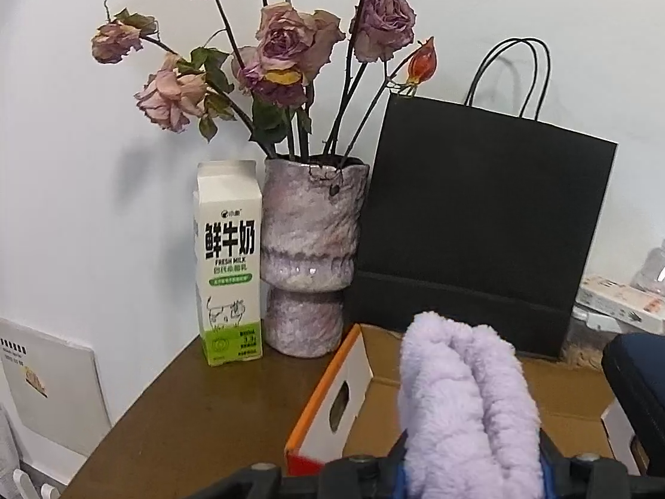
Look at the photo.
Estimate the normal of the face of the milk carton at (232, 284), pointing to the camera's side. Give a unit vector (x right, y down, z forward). [0.37, 0.29, -0.88]
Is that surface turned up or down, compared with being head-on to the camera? Down
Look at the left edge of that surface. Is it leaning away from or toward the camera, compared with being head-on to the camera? Toward
